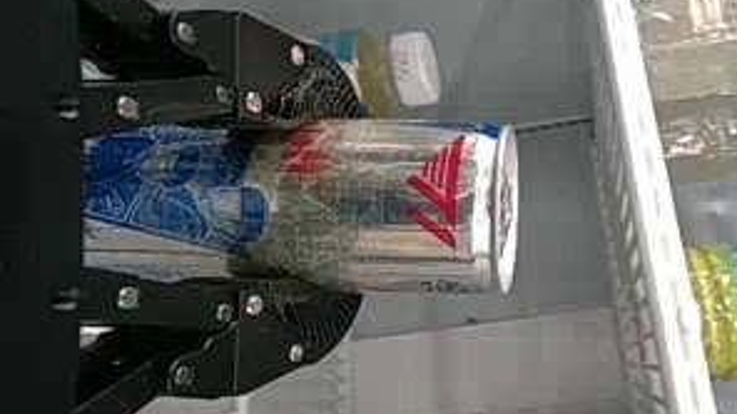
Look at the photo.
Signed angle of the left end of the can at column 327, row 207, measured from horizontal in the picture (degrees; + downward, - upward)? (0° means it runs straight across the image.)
-2
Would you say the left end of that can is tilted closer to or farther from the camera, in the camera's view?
farther from the camera
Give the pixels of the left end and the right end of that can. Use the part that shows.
column 84, row 200 and column 517, row 213
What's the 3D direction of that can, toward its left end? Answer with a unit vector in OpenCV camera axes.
x=-0.94, y=-0.03, z=0.35
